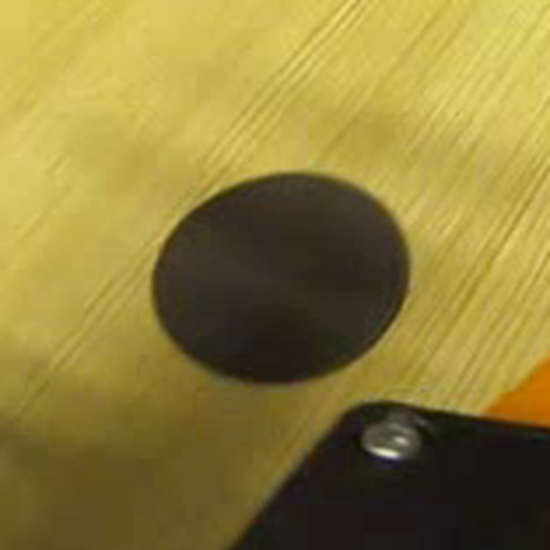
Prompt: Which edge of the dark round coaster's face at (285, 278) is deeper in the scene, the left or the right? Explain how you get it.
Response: Normal (right, down, forward): x=-0.49, y=-0.45, z=-0.74
Result: Left.

